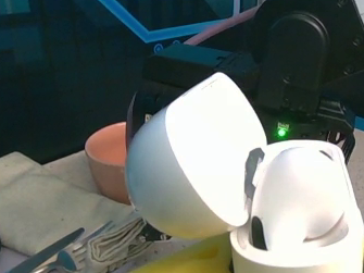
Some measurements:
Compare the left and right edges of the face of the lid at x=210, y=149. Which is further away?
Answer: right
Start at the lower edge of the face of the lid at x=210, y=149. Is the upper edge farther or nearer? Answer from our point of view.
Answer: farther
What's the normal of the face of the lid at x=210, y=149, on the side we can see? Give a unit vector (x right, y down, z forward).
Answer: [0.79, -0.44, -0.42]
